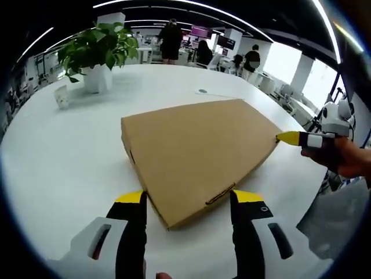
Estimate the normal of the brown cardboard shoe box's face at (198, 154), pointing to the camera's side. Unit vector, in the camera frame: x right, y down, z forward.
x=0.16, y=-0.67, z=-0.72

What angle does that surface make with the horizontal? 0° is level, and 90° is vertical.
2 deg

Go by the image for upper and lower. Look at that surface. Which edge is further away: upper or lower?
upper

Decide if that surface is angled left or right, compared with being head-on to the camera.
right

